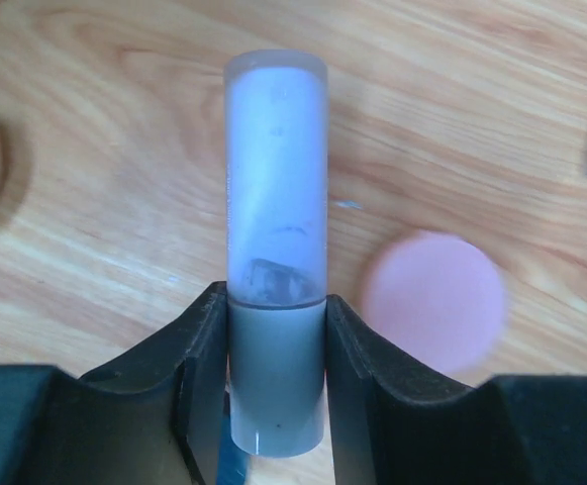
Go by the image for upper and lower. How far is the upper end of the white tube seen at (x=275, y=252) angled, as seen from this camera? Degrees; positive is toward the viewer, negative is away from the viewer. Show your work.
Ends: upper (x=273, y=50); lower (x=277, y=457)
Axis, lower to upper (right, down, forward): (-0.01, -1.00, -0.08)
Result: 8

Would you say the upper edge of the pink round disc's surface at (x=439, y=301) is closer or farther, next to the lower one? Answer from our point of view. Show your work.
Normal (right, down, forward): (-0.02, 0.09, -1.00)
Result: Closer.

